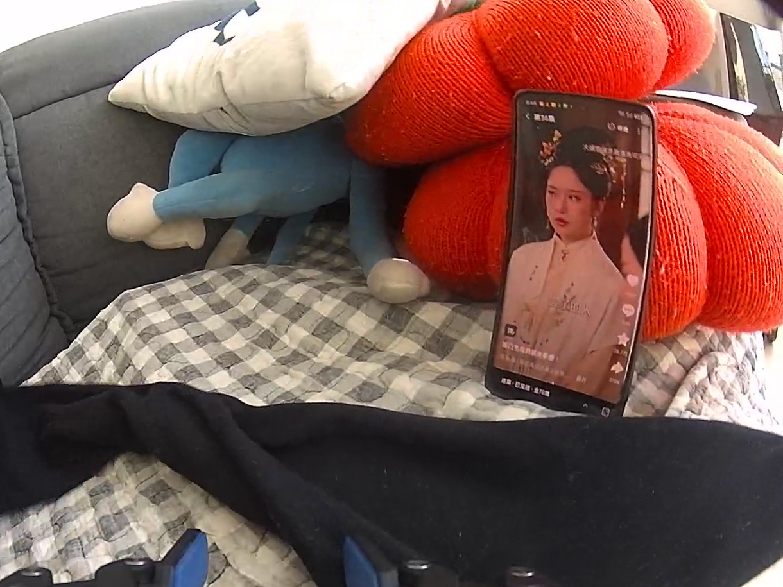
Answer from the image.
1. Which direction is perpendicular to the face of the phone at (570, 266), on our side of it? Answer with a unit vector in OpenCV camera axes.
(-0.48, 0.00, -0.88)
